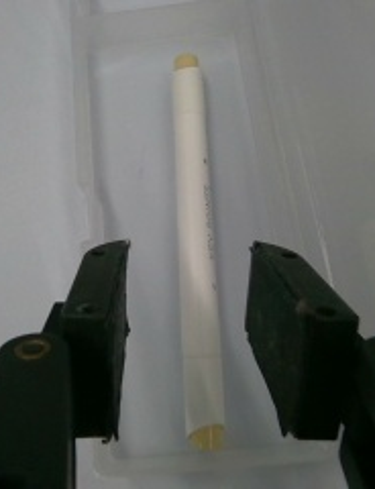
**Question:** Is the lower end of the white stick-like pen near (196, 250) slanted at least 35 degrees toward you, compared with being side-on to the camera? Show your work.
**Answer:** Ends: lower (206, 449); upper (187, 55)
Axis, upper to lower (right, down, forward): [0.04, 0.96, -0.28]
Result: No.

